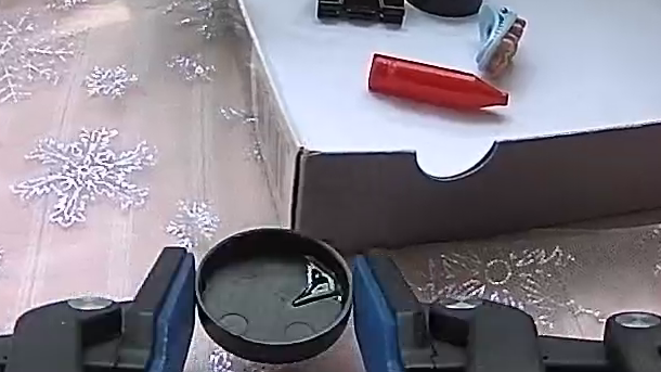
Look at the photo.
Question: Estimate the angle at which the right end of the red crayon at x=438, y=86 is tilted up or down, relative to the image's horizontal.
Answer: 12° down

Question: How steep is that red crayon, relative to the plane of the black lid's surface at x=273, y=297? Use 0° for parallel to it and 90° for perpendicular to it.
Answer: 1°

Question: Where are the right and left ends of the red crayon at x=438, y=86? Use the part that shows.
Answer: x=507, y=101 and x=369, y=72

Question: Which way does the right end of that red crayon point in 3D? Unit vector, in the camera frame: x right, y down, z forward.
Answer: [0.97, 0.22, -0.09]

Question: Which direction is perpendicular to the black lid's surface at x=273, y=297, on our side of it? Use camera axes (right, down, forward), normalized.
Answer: [0.05, -0.63, -0.77]

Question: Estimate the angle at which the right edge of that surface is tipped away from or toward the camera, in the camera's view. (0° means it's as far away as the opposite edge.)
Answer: 0°

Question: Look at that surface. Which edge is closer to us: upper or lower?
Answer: the lower edge

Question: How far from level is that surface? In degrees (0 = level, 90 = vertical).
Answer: 11°

